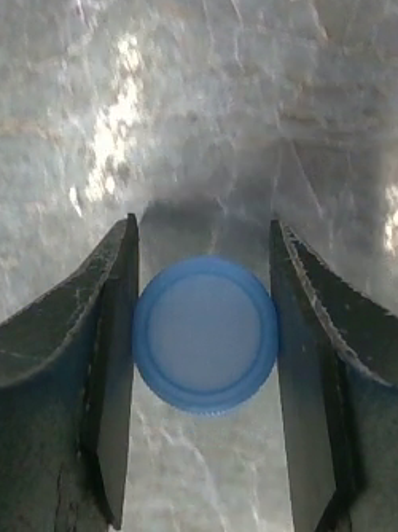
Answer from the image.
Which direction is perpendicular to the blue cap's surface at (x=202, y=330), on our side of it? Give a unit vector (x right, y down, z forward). [-0.06, -0.08, -0.99]
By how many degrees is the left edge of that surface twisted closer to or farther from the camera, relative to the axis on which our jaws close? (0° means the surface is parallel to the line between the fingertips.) 2 deg farther
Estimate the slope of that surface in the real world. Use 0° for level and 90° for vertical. 24 deg
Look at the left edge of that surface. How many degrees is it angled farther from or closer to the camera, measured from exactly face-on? 3 deg farther
